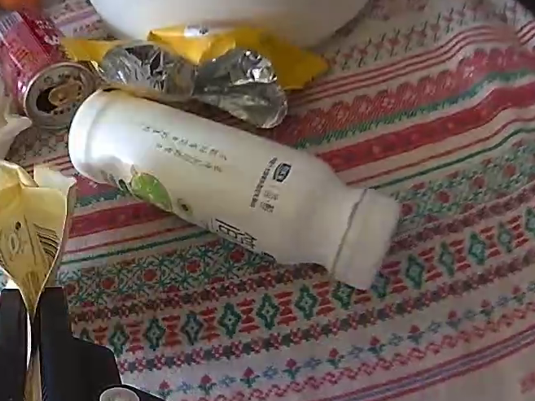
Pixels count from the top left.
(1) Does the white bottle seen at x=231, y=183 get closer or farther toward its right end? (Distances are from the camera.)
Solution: Closer.
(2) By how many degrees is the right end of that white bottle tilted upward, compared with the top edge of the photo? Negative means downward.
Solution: -23
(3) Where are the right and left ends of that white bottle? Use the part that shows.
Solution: x=387, y=251 and x=72, y=120
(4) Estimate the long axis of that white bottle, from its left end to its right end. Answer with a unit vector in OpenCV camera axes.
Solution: [0.89, 0.37, -0.27]
